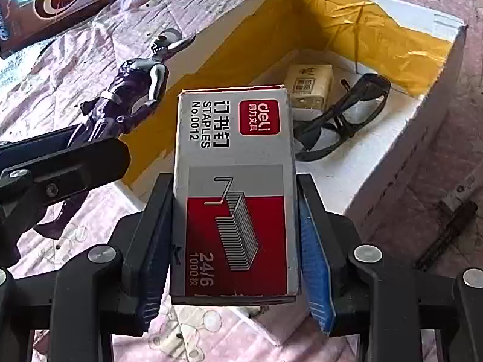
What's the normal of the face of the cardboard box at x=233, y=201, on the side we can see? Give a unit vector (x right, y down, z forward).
(-0.06, -0.29, -0.95)
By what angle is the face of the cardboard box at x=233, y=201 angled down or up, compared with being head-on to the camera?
Up by 14 degrees
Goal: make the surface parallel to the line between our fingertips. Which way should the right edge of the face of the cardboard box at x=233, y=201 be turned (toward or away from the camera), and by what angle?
Turn it away from the camera by 5 degrees
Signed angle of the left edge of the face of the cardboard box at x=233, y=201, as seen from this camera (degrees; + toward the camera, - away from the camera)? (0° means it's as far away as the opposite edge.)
-4
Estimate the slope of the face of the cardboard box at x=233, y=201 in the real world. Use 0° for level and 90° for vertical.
18 degrees
